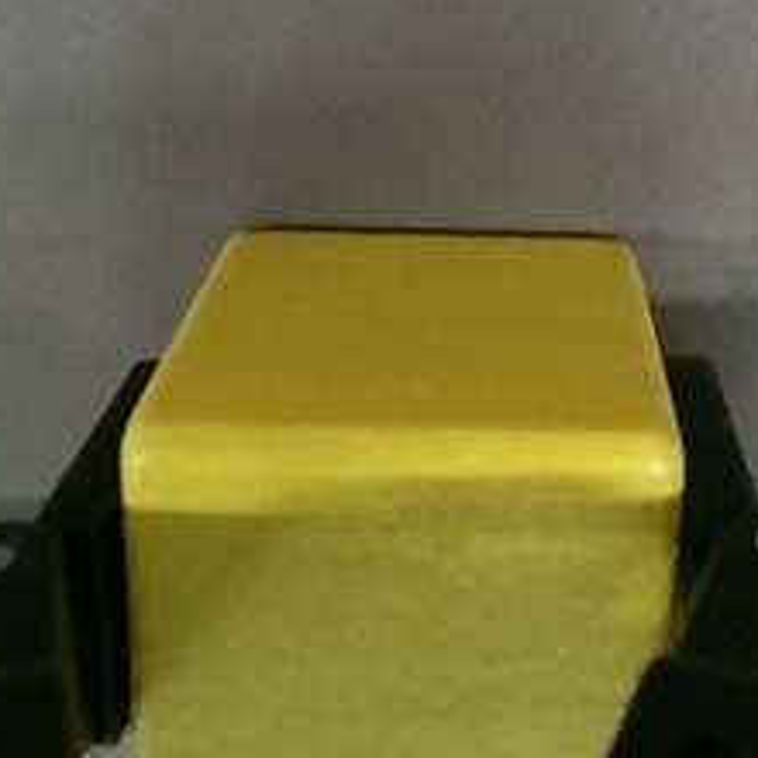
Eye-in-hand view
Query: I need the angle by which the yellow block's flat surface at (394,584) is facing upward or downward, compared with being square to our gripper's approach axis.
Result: 4 degrees down.
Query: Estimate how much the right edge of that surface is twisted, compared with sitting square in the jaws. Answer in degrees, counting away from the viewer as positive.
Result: 0
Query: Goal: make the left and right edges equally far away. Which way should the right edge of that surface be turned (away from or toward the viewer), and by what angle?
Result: Turn it 4 degrees away from the viewer.
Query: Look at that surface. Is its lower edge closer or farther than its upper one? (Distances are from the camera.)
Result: Farther.
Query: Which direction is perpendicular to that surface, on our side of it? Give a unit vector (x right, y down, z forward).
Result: x=-0.07, y=0.48, z=-0.87
